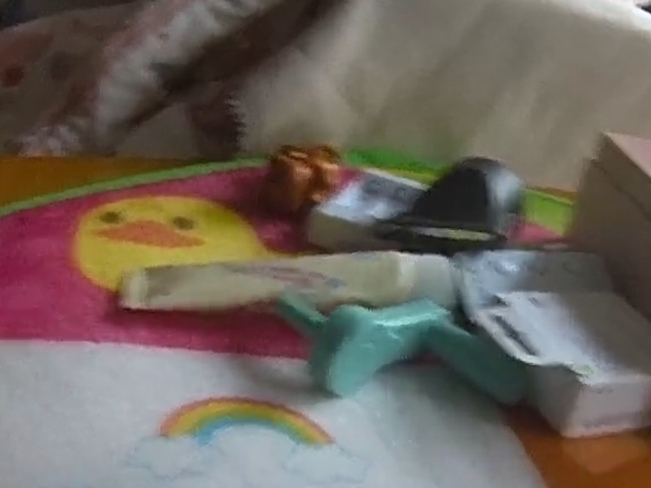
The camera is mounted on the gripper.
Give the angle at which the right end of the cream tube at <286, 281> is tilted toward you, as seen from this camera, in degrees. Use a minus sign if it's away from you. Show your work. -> Ends: right <455, 274>; left <119, 293>
Axis, left to right (right, down, forward): x=0.99, y=-0.03, z=0.12
Result: -4
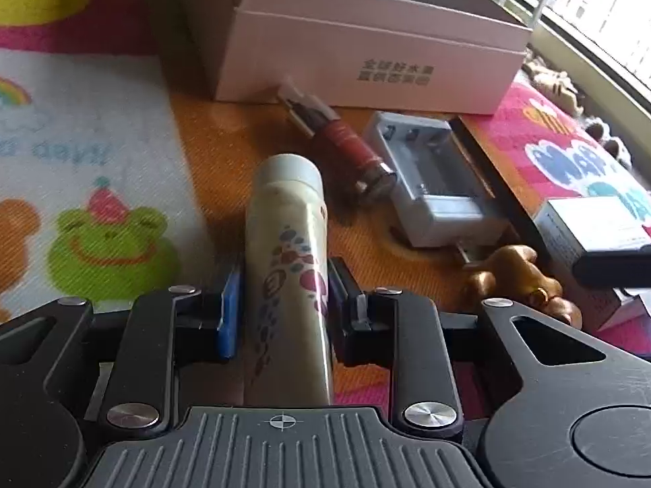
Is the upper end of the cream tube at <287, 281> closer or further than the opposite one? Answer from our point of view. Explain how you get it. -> Ends: upper <287, 154>; lower <286, 407>
Axis, lower to upper (right, down, forward): x=-0.05, y=-0.71, z=0.70
Result: Further
